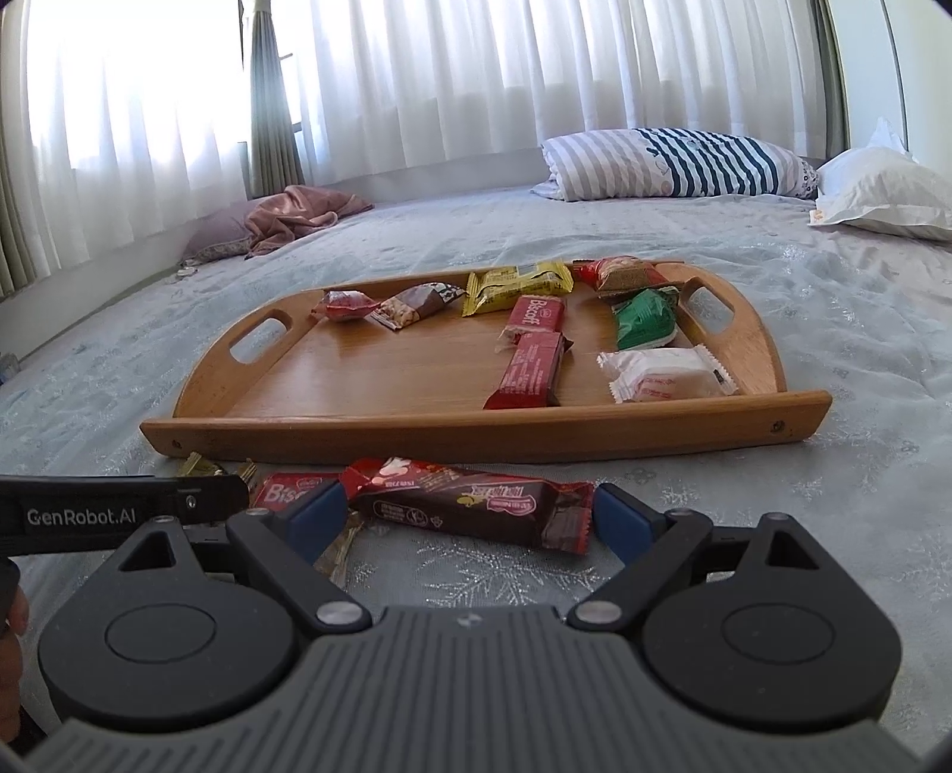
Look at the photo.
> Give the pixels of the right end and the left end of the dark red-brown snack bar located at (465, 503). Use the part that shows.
(591, 522) and (340, 477)
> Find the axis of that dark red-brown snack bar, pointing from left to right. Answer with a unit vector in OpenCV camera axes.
(0.94, 0.08, -0.33)
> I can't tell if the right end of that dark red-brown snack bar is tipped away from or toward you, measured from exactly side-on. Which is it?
Toward.
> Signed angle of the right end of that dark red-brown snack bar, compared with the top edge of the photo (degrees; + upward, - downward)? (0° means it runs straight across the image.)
-10
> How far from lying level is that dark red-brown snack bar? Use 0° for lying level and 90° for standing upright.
1 degree.
